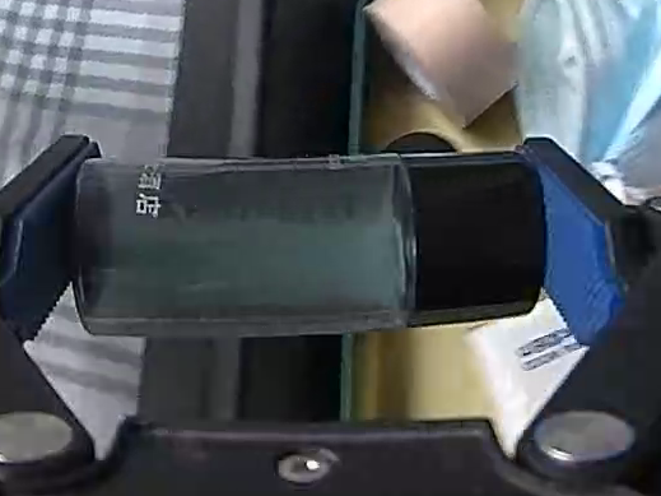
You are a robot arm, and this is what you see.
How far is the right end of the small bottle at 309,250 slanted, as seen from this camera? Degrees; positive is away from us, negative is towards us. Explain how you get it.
Ends: right 544,236; left 73,249
Axis, left to right (right, down, forward): x=1.00, y=-0.03, z=0.04
Result: 1
